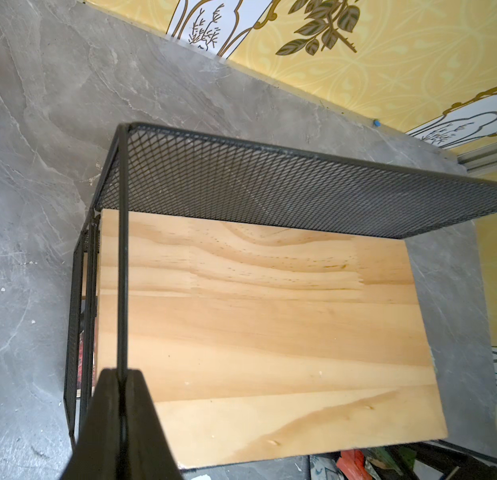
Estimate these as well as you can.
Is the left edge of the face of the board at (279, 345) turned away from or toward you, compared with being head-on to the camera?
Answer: Toward
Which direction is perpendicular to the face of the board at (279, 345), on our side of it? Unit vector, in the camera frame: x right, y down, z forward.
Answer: x=0.62, y=-0.24, z=-0.75
